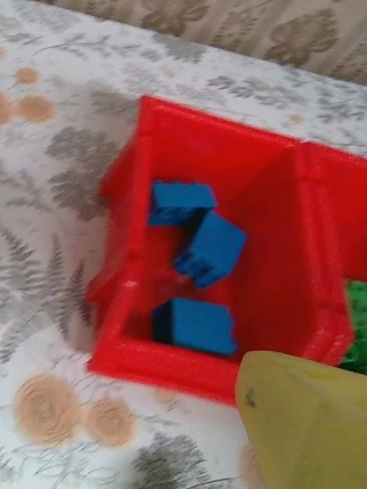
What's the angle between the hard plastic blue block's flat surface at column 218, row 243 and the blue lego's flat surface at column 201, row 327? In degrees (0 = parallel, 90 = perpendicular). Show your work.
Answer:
Normal (right, down, forward): [0.47, -0.39, -0.80]
Other normal: [0.47, -0.41, -0.79]
Result: 1°
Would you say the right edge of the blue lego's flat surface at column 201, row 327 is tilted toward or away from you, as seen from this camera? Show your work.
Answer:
Normal (right, down, forward): [0.47, -0.41, -0.79]
Result: Away from me
